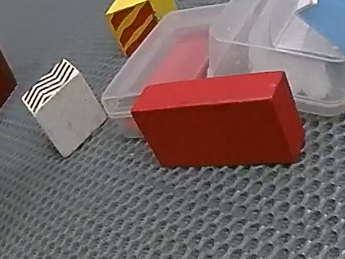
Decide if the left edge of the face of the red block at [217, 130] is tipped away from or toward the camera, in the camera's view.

away

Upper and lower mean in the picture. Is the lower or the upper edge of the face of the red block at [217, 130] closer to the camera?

upper

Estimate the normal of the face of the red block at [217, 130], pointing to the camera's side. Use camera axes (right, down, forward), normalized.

[-0.42, 0.63, -0.65]

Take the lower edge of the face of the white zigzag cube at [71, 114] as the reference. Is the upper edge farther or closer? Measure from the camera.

closer

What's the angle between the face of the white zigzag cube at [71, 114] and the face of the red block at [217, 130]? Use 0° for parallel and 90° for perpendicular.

57 degrees

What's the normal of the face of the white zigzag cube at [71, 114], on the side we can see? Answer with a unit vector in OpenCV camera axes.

[0.46, 0.32, -0.83]

